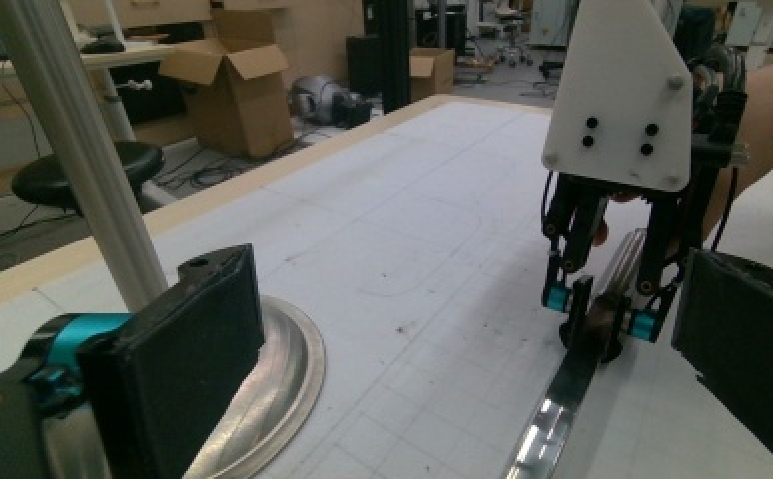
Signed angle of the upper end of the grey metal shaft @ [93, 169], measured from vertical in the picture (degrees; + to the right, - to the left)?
-23
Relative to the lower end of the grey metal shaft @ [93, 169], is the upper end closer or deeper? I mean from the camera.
Closer
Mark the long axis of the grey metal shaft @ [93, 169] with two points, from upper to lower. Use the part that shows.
[19, 0] and [150, 305]
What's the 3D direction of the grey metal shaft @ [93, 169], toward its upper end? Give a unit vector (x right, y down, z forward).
(-0.07, -0.87, -0.48)
